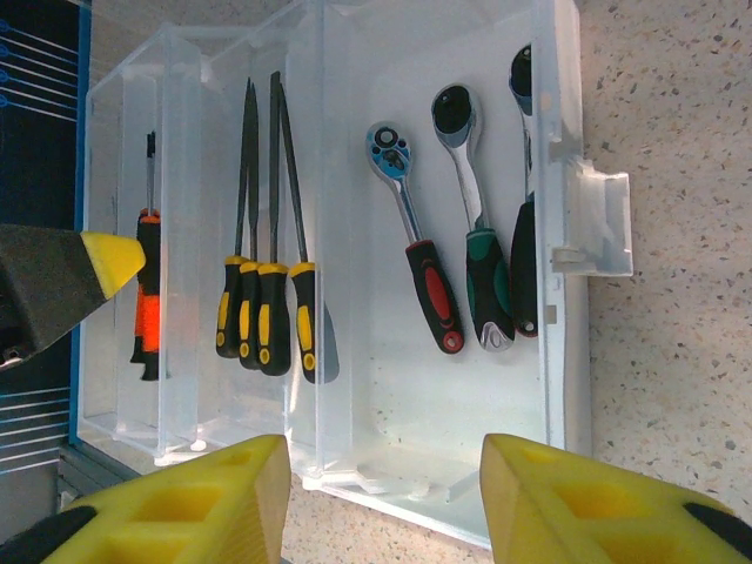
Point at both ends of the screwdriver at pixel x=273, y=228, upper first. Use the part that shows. x=275, y=71 and x=272, y=375
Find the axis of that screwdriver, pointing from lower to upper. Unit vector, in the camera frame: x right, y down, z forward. x=-0.03, y=-0.99, z=0.17
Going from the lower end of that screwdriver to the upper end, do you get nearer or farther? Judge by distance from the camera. farther
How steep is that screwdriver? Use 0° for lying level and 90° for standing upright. 4 degrees
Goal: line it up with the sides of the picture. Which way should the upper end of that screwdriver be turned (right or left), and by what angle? turn it left by 1 degree
